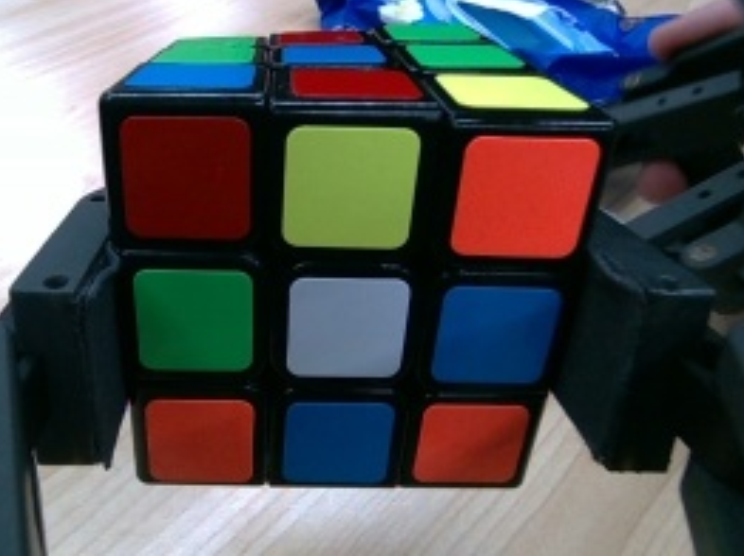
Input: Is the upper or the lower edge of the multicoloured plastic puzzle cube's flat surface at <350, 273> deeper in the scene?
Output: Lower
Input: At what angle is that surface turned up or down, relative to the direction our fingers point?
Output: Down by 4 degrees
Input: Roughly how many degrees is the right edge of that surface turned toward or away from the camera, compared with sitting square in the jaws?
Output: Toward by 2 degrees
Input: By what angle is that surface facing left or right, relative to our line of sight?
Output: Right by 6 degrees
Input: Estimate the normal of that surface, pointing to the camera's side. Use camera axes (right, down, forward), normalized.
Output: [0.12, 0.46, -0.88]
